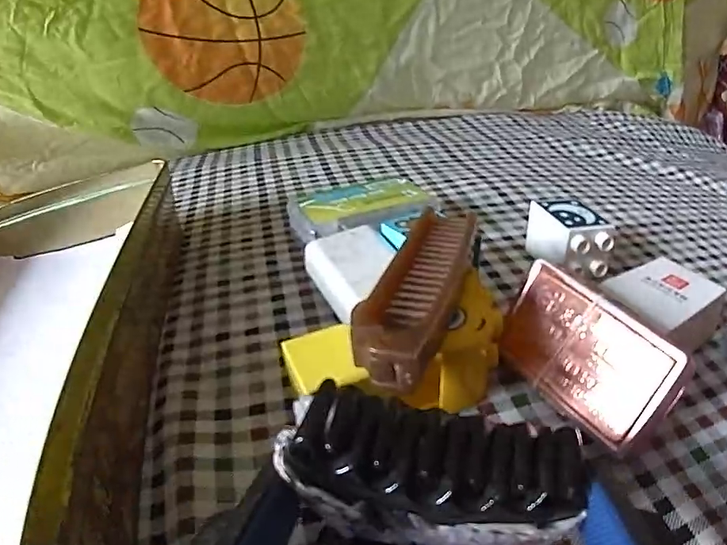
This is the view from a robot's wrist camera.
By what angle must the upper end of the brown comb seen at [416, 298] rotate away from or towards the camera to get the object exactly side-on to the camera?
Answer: Turn it towards the camera by 55°
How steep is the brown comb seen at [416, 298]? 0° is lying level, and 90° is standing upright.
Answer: 1°
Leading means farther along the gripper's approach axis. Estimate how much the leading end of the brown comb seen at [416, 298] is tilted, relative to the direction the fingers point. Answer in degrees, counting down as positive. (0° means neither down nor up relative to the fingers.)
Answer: -25
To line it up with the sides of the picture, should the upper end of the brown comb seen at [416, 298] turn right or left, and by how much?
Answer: Turn it left by 25°
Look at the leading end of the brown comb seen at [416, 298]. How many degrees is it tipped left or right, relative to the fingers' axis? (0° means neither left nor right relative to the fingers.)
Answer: Right by 15°
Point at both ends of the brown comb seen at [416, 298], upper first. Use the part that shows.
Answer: [459, 208] and [373, 388]
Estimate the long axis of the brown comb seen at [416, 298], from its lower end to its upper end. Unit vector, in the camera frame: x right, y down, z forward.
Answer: x=0.35, y=-0.52, z=0.78
